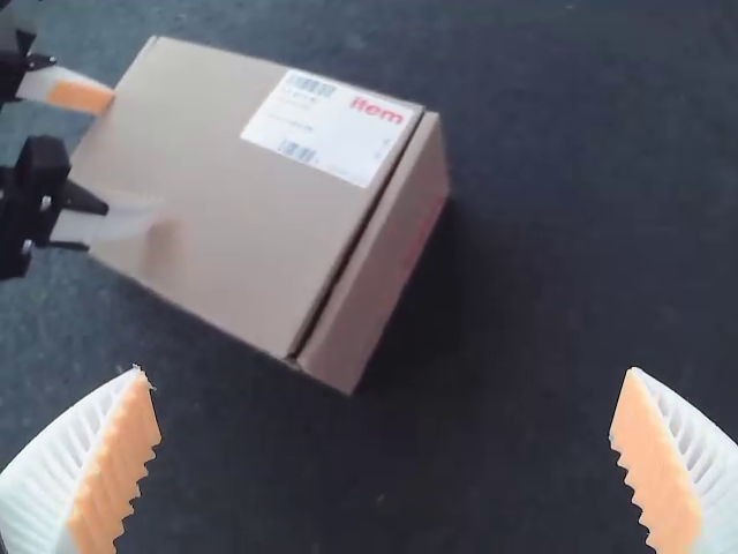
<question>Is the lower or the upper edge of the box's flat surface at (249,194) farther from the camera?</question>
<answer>Upper.</answer>
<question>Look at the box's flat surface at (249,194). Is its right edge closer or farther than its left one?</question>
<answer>Closer.</answer>
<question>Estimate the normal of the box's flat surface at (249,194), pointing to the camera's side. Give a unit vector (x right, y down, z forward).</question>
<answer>(-0.19, -0.30, -0.93)</answer>
